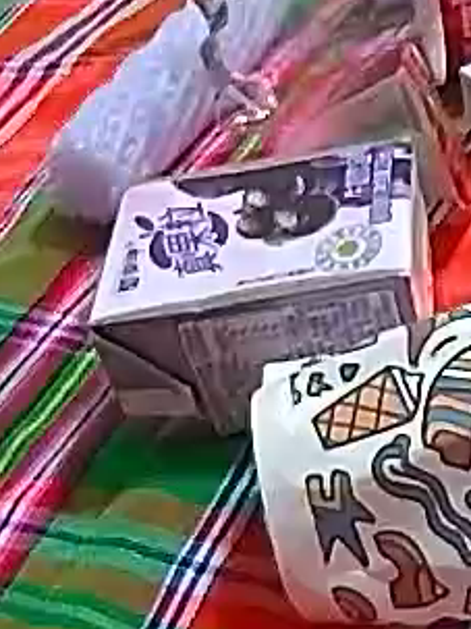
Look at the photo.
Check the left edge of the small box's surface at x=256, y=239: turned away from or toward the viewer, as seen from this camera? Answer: Away.
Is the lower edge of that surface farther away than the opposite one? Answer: No.
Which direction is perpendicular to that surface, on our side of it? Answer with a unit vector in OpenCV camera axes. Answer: x=-0.31, y=-0.71, z=-0.63
